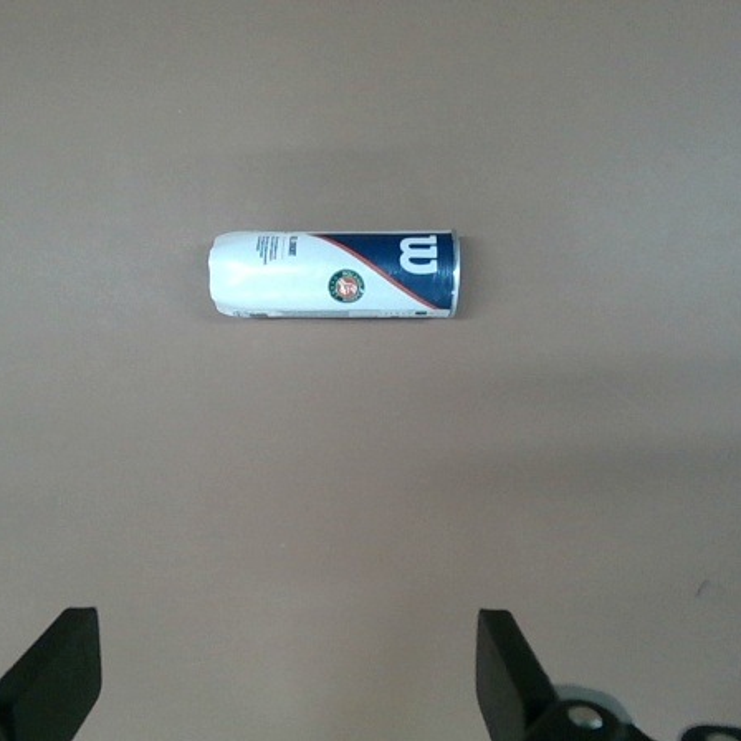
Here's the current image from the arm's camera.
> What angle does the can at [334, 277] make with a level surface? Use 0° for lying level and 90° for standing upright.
1 deg.
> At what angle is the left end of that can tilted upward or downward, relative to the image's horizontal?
1 deg up.
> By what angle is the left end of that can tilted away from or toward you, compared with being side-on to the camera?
4 deg away.
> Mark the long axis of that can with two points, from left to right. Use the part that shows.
[209, 274] and [459, 280]
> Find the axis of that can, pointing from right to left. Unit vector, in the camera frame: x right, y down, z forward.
x=-1.00, y=-0.04, z=0.01
